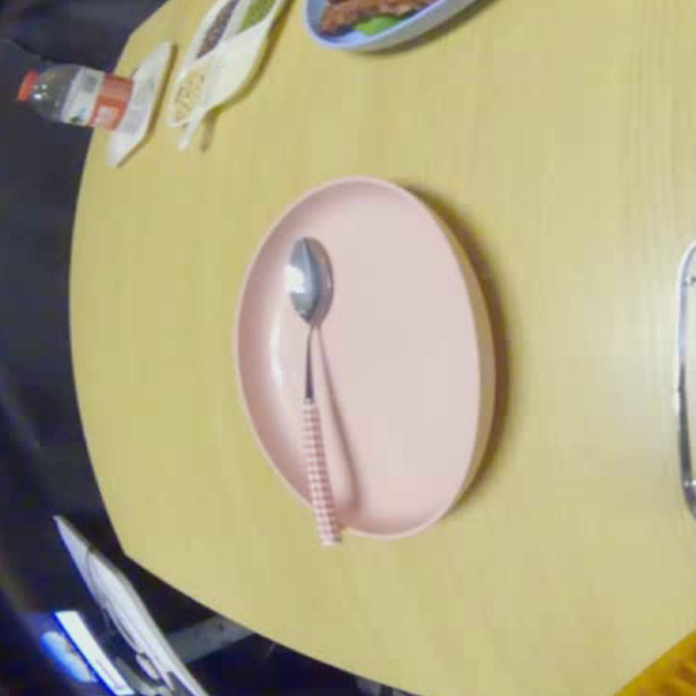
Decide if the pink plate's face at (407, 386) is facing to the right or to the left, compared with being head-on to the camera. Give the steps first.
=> Normal (right, down, forward): x=-0.71, y=0.03, z=-0.70
Result: left
